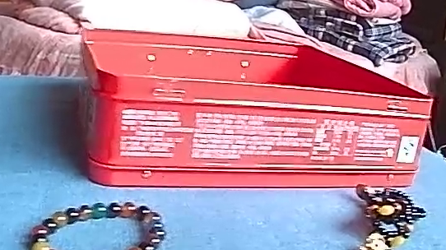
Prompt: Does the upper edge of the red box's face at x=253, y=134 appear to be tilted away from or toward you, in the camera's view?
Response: toward me

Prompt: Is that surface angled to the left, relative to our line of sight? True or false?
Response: false

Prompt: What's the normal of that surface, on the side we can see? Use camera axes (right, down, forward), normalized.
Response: [0.30, 0.30, -0.90]

